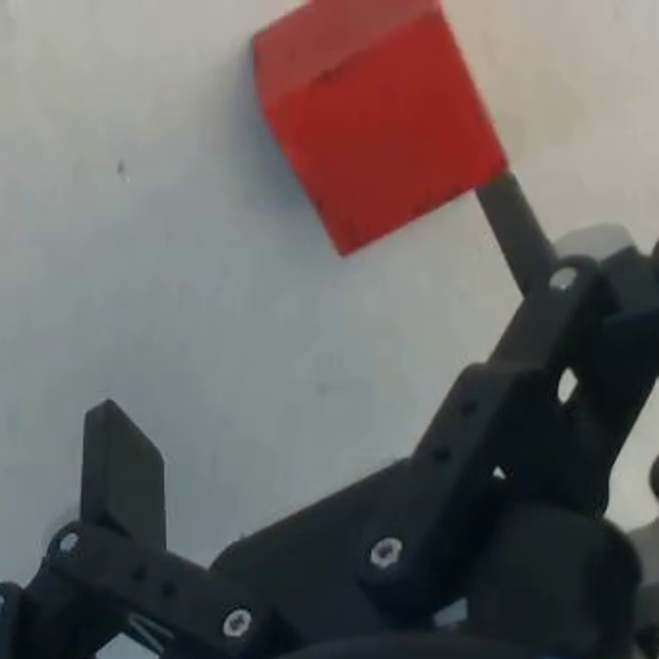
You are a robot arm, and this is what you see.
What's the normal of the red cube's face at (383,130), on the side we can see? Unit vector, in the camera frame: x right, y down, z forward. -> (0.10, 0.53, -0.84)
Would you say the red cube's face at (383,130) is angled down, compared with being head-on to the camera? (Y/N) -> Y
